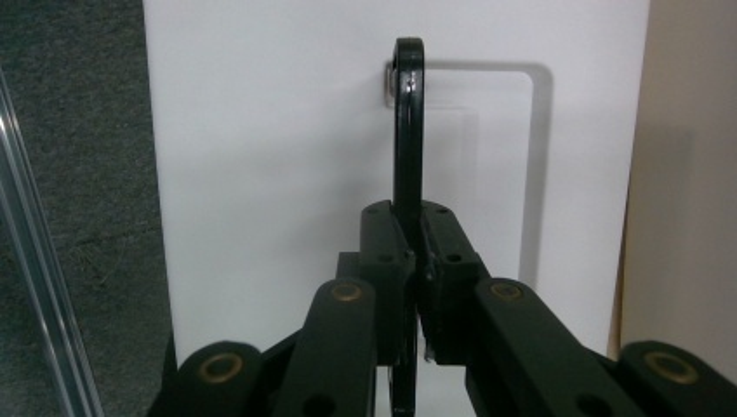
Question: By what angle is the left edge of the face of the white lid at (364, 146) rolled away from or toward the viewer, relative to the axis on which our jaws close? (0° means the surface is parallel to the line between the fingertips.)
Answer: Toward the viewer by 3°

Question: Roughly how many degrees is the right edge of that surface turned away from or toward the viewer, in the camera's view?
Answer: Away from the viewer by 2°

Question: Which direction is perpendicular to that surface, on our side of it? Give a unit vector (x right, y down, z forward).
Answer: [0.05, 0.20, -0.98]

